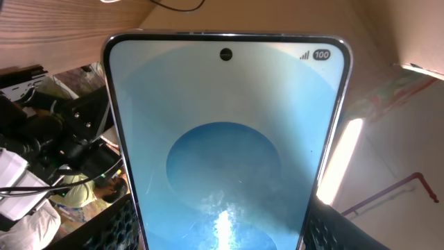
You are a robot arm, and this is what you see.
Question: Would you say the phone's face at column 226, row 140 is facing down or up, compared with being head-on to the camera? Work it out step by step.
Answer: Normal (right, down, forward): (-0.02, 0.40, -0.92)
Result: Down.

